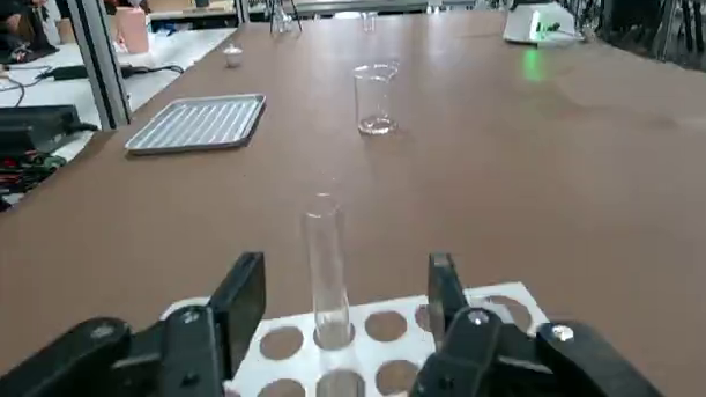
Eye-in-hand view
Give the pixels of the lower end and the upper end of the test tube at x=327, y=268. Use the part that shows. x=337, y=348 and x=318, y=194
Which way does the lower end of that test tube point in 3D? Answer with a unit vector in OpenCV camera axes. [0.08, 0.87, 0.49]
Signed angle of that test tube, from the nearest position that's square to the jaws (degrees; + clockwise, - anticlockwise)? -3
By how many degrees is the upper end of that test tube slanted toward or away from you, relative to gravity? 2° away.
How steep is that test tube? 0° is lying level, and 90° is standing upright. 88°.
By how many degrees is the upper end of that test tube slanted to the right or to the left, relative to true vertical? 0°.
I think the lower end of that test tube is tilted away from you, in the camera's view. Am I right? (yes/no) Yes.
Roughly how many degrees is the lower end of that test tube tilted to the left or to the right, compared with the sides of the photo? 7° right.
